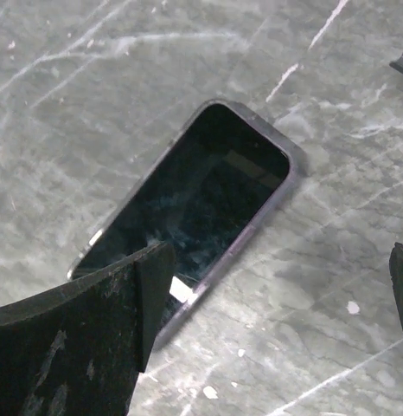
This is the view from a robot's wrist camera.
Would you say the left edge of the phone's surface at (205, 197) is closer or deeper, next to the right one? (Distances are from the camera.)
deeper

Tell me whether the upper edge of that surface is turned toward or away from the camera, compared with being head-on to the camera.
away from the camera

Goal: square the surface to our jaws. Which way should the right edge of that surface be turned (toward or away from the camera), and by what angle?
turn it 11° away from the camera

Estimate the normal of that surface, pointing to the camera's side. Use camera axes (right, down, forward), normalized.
(-0.42, -0.14, -0.90)

